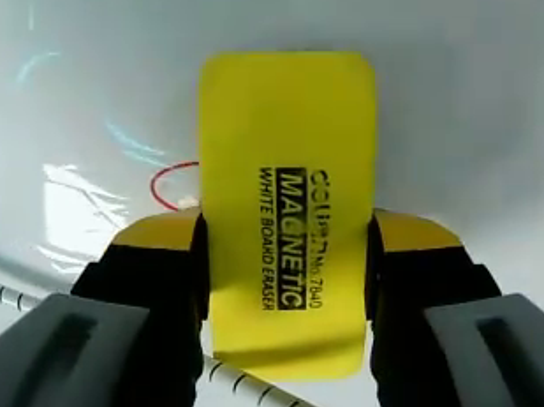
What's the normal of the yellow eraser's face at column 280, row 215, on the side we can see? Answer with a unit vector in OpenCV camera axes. (-0.01, 0.24, -0.97)
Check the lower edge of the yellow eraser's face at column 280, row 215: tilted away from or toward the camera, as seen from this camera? Away
